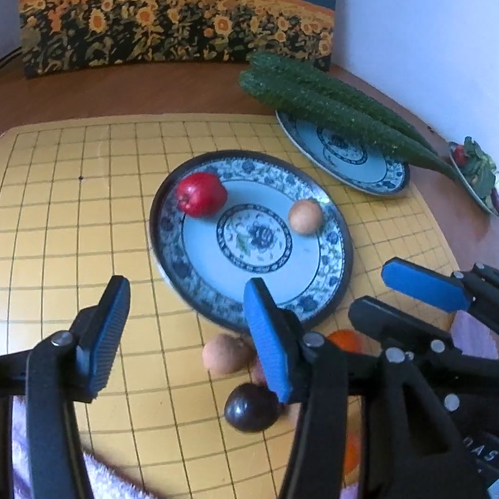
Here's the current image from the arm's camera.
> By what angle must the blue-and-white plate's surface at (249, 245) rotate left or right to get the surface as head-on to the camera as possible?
turn it 20 deg left
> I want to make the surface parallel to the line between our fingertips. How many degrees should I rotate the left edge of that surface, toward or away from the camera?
turn it 6 deg away from the camera
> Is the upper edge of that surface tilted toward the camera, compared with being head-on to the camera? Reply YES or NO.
NO
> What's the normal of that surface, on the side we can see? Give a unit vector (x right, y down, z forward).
(0.30, -0.48, -0.82)
